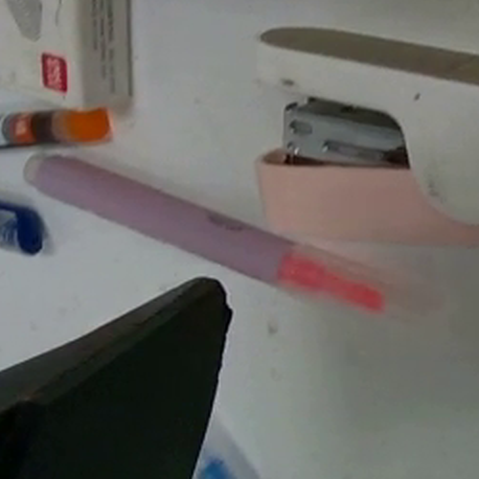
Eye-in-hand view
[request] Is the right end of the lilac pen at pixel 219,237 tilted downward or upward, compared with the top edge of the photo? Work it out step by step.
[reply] Ends: right 391,302; left 26,165
Result: Downward.
